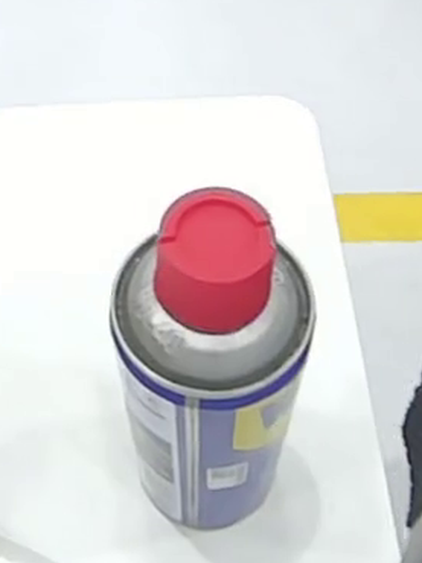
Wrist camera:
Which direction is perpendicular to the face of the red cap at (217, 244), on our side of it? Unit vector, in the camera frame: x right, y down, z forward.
[0.02, -0.43, -0.90]
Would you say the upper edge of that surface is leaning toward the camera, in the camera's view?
No.
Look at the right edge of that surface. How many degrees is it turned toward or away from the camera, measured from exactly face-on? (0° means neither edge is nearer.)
2° away.
